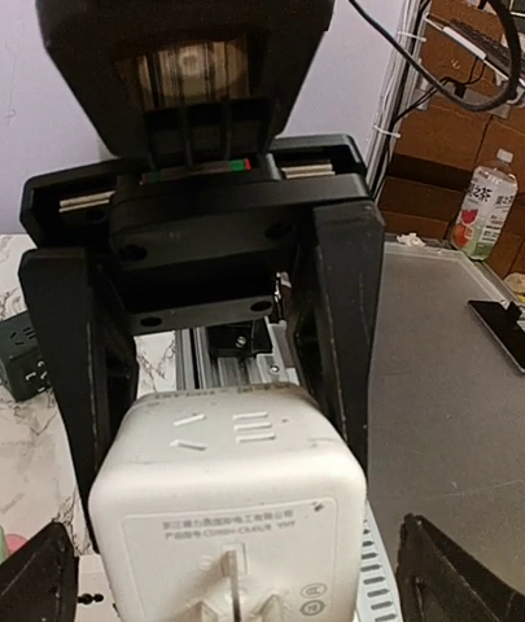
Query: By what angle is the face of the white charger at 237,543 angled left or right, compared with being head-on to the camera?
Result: 4 degrees right.
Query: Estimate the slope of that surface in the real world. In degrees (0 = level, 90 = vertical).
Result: 58 degrees.
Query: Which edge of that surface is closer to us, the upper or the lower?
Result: The upper edge.
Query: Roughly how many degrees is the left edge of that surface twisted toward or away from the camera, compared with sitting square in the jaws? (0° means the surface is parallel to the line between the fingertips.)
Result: 3 degrees toward the camera.
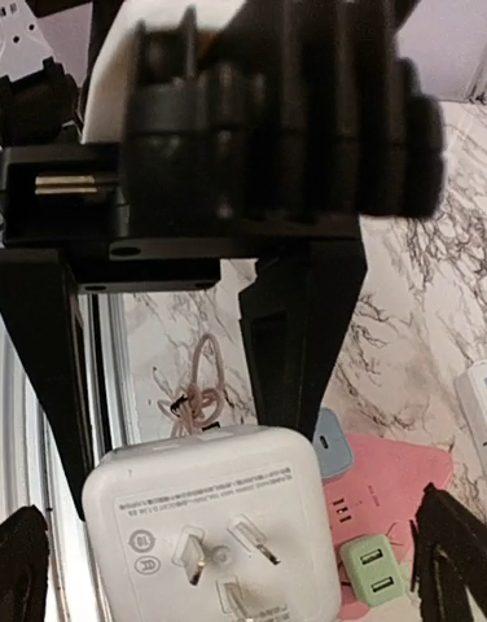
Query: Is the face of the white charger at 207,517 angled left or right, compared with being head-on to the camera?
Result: Right.
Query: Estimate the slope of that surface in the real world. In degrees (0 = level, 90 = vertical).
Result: 19 degrees.
